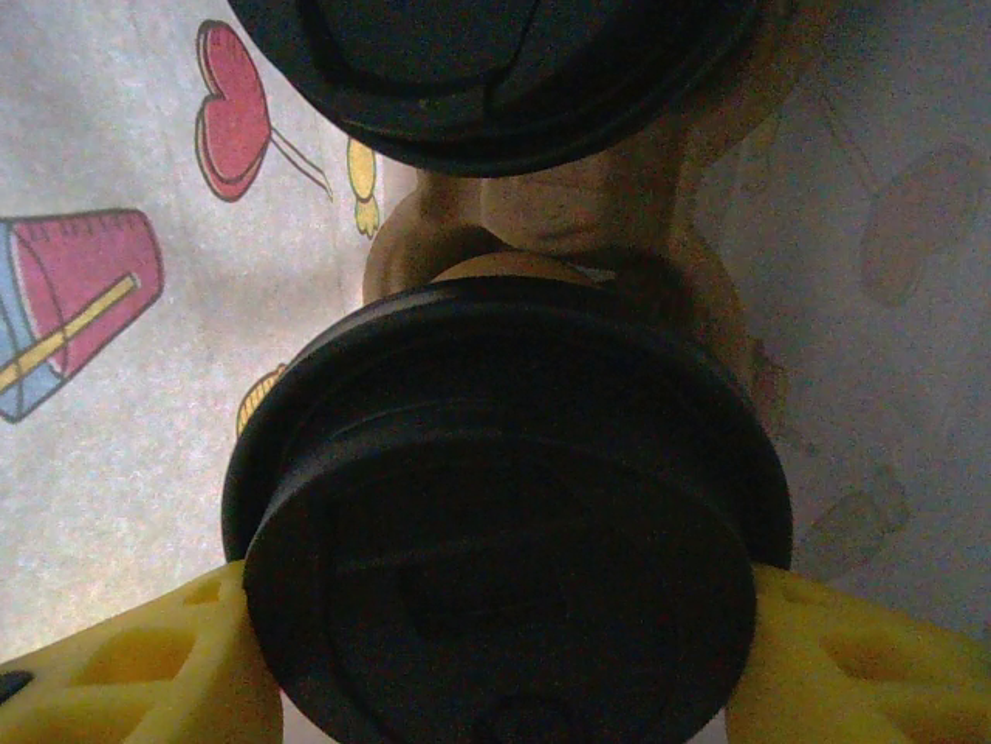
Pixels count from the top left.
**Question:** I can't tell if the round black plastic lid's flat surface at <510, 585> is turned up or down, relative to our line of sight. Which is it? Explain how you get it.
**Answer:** Normal (right, down, forward): x=-0.05, y=0.40, z=-0.91
Result: Down

